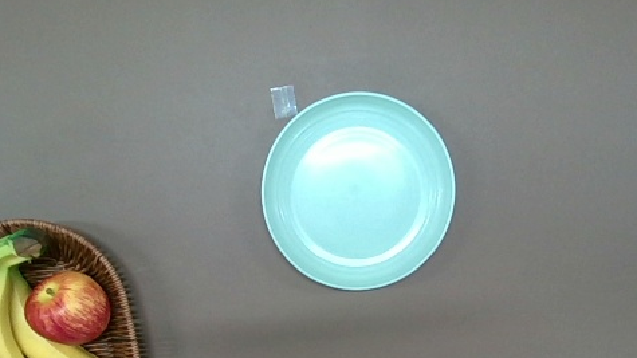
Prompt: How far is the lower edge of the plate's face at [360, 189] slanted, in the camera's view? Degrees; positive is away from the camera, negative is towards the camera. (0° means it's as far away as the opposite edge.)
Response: -2

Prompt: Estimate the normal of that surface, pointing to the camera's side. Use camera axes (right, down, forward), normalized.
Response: x=0.03, y=-0.05, z=-1.00

